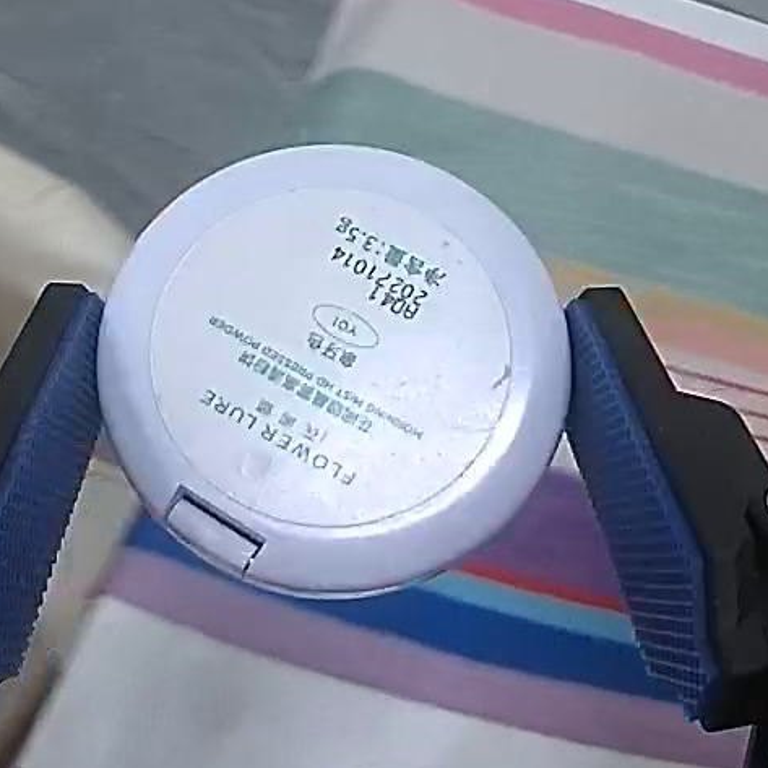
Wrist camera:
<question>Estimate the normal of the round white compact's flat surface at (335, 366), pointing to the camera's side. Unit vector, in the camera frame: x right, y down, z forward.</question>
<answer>x=0.06, y=-0.27, z=-0.96</answer>
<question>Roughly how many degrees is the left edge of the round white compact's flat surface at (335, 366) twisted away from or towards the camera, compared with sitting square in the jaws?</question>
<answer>0°.</answer>
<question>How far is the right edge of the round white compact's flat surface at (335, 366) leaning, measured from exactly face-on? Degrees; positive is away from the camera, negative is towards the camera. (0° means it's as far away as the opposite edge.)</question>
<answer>1</answer>
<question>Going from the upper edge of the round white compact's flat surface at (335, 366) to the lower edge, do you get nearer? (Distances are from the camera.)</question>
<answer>Yes.</answer>
